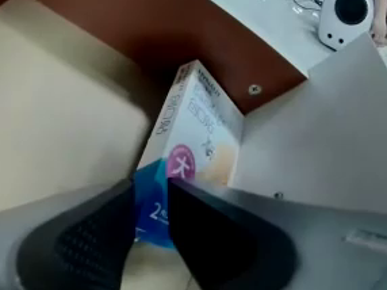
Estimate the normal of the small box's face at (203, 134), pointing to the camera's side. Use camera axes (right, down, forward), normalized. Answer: [0.78, -0.07, -0.62]
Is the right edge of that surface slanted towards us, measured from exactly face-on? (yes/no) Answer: No.
